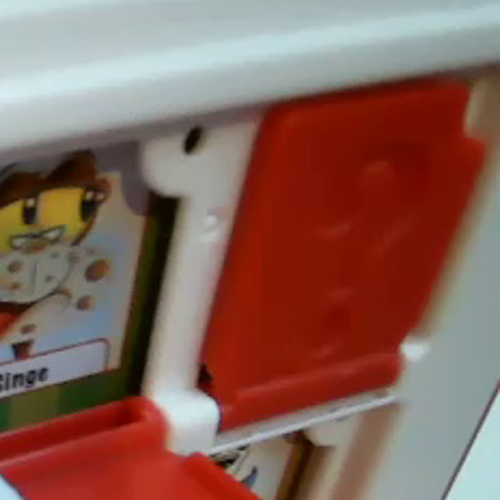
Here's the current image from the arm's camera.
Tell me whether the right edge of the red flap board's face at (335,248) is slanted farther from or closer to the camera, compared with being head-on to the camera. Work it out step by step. Normal (right, down, forward): x=0.65, y=0.40, z=-0.65
Result: farther from the camera
